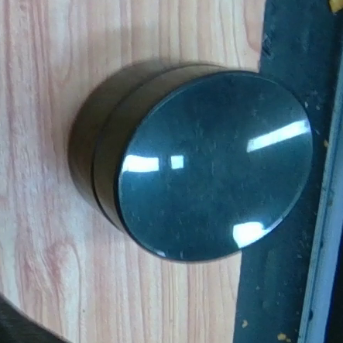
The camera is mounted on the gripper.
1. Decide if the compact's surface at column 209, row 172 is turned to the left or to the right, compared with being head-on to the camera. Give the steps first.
Normal (right, down, forward): [0.47, 0.26, -0.84]
Result: right
